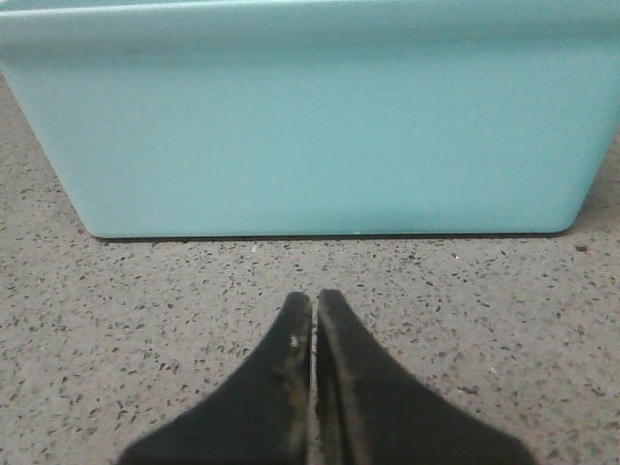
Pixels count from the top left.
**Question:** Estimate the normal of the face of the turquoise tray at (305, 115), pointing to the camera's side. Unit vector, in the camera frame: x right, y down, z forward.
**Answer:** [-0.05, 0.69, -0.72]

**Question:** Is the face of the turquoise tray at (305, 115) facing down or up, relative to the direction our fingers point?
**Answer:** down

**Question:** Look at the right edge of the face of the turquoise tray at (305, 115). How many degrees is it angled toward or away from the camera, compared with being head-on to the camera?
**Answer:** toward the camera by 4°

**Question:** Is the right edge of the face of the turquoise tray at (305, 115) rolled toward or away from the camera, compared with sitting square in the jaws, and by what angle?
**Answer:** toward the camera by 2°

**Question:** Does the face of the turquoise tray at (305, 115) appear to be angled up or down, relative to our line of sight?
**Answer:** down

